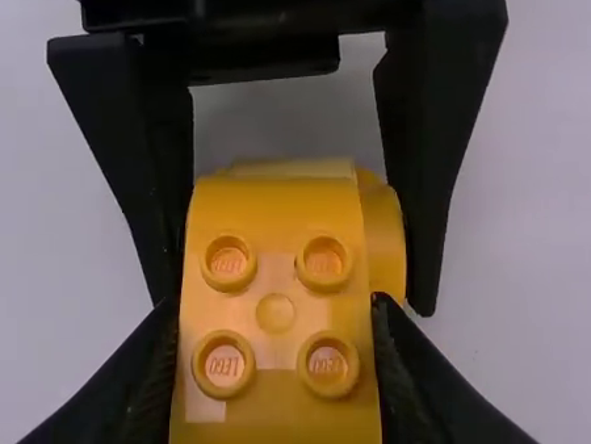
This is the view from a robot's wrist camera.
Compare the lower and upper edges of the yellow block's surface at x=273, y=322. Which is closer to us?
lower
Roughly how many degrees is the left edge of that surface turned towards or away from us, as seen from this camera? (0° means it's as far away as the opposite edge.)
2° away
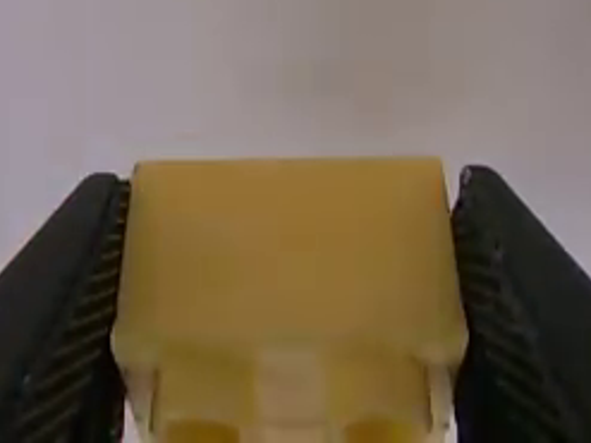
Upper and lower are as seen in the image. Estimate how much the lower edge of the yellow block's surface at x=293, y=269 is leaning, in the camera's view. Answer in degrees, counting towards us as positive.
24
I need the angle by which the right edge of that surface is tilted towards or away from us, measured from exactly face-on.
1° towards
